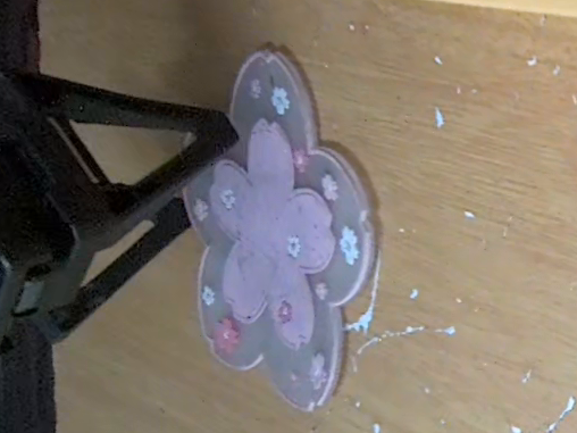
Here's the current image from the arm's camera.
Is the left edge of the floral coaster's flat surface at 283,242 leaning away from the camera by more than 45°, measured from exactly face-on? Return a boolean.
true

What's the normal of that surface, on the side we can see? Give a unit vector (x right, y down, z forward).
x=-0.86, y=0.06, z=-0.50

